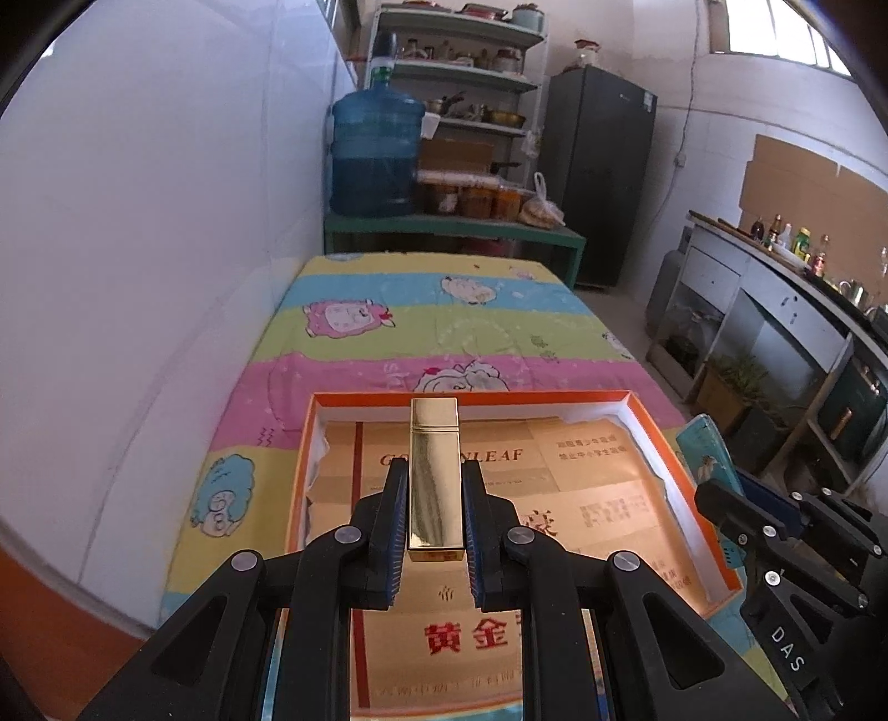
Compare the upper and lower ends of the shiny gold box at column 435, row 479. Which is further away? Upper.
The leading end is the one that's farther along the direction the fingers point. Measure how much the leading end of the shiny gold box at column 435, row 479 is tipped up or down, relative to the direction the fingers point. Up by 38°.
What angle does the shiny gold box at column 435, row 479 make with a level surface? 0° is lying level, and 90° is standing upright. 15°.
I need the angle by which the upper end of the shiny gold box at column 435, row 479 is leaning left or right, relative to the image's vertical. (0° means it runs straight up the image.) 0°.
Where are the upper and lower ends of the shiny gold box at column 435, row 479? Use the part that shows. column 435, row 397 and column 435, row 561
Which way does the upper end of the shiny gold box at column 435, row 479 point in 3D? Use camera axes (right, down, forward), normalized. x=-0.01, y=-0.76, z=0.65
